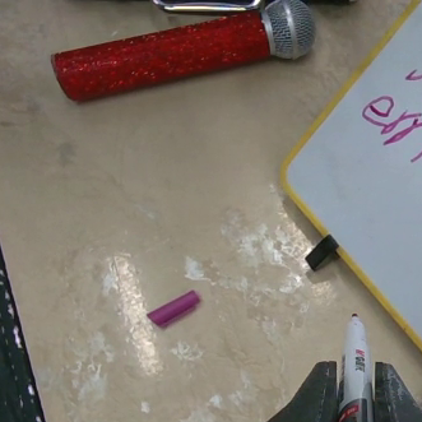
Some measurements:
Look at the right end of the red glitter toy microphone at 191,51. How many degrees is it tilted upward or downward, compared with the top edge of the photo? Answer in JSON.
{"direction": "up", "degrees": 12}
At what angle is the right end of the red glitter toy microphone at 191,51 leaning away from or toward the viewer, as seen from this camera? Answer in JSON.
{"direction": "toward", "degrees": 3}
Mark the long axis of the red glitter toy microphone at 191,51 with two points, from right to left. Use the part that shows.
314,24 and 58,81
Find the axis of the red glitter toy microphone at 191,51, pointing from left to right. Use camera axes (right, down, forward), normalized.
x=0.96, y=-0.28, z=-0.09
